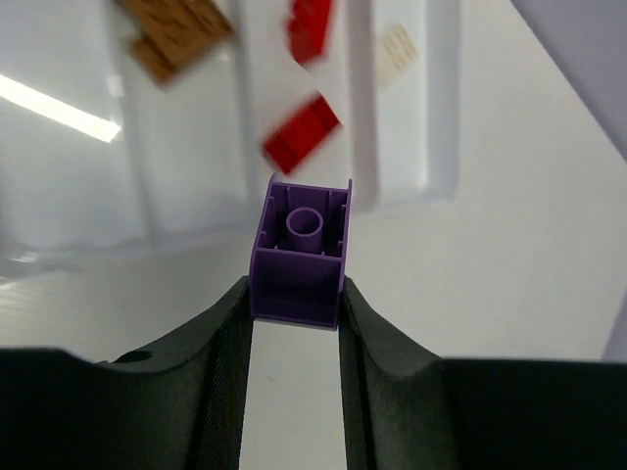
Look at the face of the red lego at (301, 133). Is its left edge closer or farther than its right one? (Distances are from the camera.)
closer
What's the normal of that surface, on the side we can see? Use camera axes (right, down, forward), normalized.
[0.48, 0.18, -0.86]
